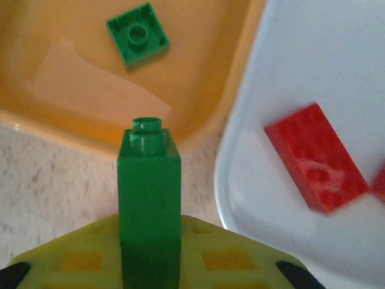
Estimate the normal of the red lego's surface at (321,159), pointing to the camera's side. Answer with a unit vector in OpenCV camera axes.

[0.10, -0.03, -0.99]

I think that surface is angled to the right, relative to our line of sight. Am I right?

yes

